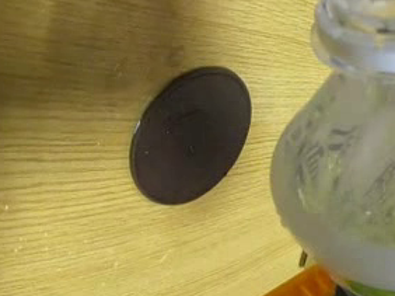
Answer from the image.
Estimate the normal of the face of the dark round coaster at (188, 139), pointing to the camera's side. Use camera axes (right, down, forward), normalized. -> (0.68, 0.38, -0.62)
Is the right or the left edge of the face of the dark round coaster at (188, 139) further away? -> Right.
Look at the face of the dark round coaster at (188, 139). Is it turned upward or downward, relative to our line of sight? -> Down.
